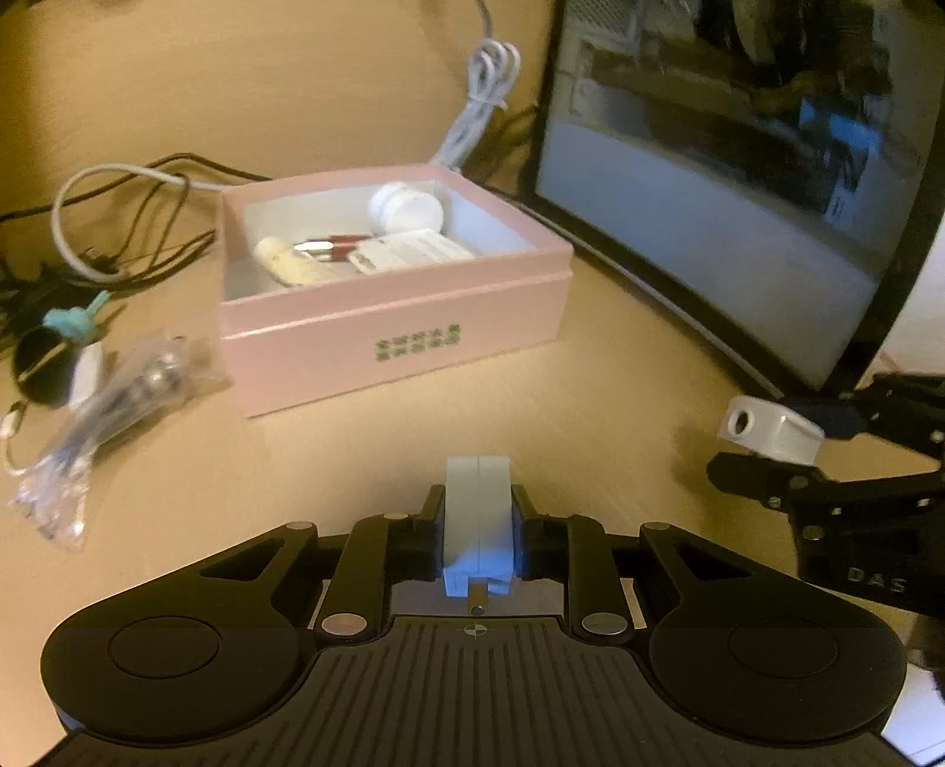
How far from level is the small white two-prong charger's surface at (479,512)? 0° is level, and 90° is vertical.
11°

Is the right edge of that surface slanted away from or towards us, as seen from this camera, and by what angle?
2° towards

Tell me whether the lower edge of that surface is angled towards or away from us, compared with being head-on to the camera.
towards

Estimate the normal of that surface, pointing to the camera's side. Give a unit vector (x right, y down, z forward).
[-0.04, -0.82, -0.57]

